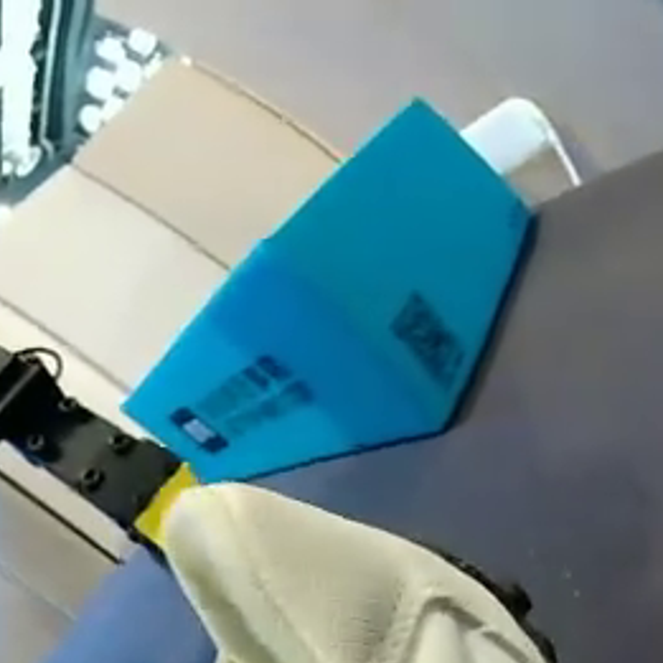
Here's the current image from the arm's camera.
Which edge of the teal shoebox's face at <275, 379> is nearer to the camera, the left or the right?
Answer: The right edge
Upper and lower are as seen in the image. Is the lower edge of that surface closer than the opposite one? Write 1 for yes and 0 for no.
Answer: 0
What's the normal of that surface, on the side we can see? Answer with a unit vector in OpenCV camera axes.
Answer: (-0.46, 0.61, -0.64)
